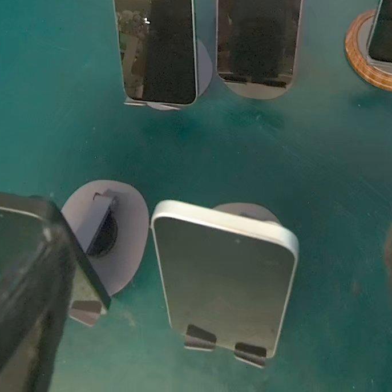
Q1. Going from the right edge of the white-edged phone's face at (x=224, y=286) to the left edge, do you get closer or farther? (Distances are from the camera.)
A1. farther

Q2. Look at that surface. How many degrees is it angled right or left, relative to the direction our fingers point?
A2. left by 13°

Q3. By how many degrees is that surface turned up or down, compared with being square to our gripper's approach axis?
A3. down by 9°

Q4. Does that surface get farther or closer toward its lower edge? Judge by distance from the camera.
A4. farther

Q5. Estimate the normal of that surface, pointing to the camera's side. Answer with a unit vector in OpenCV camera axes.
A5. x=-0.25, y=0.83, z=-0.49

